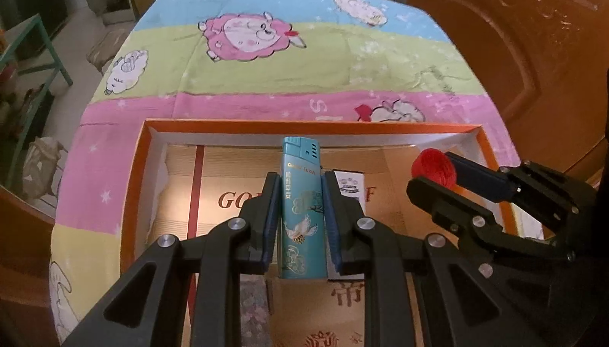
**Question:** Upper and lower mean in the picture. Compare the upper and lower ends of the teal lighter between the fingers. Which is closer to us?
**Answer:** The lower end.

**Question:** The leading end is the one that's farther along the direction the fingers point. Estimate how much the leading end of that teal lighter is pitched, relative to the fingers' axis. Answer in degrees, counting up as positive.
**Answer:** 38

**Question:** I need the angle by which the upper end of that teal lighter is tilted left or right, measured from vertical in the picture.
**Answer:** 1° left.

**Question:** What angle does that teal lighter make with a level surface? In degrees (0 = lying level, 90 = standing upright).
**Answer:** 1°.

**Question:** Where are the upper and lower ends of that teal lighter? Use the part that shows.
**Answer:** (301, 136) and (303, 278)

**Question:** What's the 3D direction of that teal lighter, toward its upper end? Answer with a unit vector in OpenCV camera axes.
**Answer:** x=-0.01, y=-0.92, z=0.39

